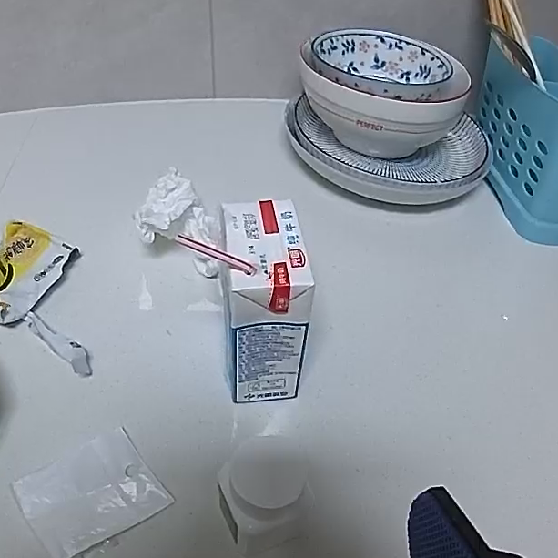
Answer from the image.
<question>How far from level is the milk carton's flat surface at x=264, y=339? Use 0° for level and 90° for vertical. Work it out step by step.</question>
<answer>Normal (right, down, forward): (0.15, 0.73, -0.66)
Up: (0.07, -0.67, -0.74)
Result: 90°.</answer>
